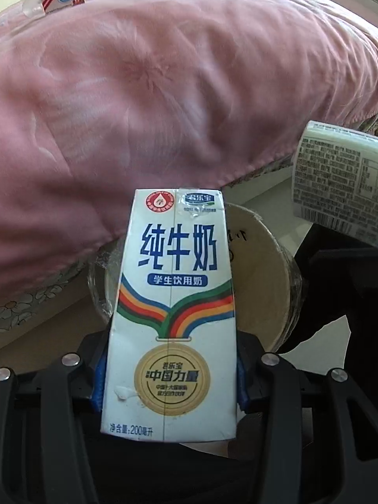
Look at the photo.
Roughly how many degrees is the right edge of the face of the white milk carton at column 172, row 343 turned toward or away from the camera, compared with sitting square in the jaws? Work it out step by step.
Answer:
Normal (right, down, forward): x=0.03, y=-0.58, z=-0.81
Line between the fingertips: x=1.00, y=0.01, z=0.08
Result: 2° toward the camera
